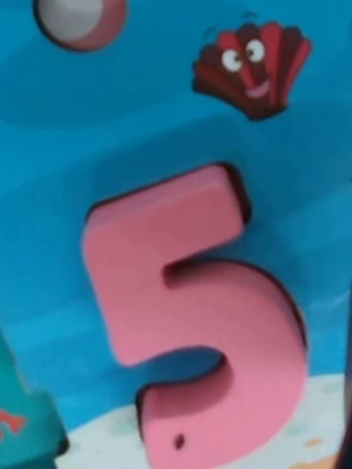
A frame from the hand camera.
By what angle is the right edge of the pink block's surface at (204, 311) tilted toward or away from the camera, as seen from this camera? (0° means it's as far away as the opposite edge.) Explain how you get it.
Normal (right, down, forward): (0.06, 0.33, -0.94)
Result: 6 deg away.
